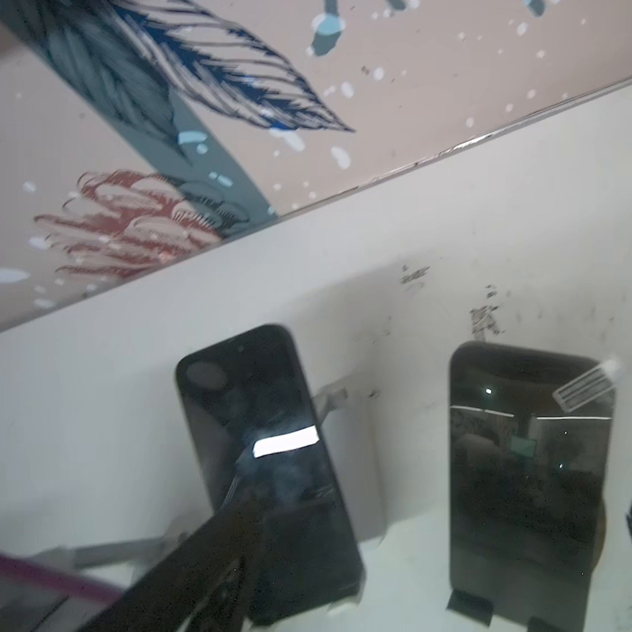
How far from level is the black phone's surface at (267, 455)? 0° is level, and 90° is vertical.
34 degrees
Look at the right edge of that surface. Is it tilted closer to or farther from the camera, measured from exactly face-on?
Closer
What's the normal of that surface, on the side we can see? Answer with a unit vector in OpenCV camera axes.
(-0.42, 0.06, -0.91)
